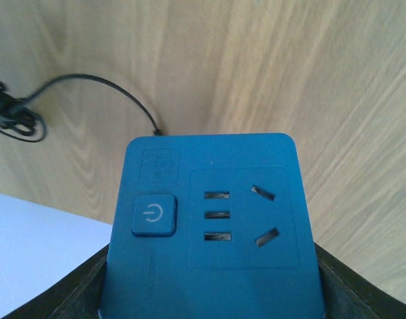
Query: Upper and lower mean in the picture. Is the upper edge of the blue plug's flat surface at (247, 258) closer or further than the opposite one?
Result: Further
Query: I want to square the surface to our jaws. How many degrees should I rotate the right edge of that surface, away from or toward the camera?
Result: Turn it 2° away from the camera
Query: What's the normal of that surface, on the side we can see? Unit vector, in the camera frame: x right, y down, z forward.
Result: [-0.07, -0.48, -0.87]
